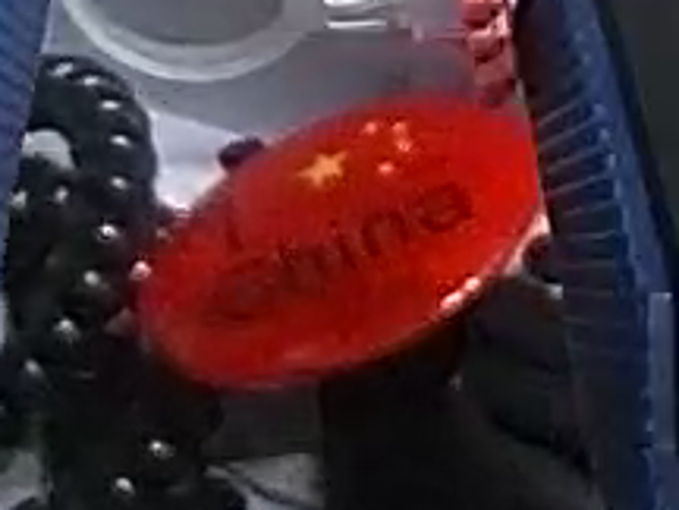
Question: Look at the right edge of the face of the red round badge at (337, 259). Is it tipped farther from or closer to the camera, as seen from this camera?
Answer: Closer to the camera

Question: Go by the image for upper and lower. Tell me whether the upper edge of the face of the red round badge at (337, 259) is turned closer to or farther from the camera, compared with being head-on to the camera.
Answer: Farther from the camera

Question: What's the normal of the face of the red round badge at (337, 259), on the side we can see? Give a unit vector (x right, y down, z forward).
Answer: (-0.42, -0.69, -0.59)

